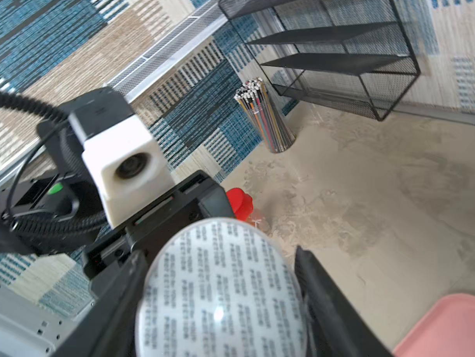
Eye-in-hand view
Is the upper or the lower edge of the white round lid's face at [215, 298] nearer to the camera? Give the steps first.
Normal (right, down, forward): x=0.04, y=-0.53, z=-0.85
Result: lower
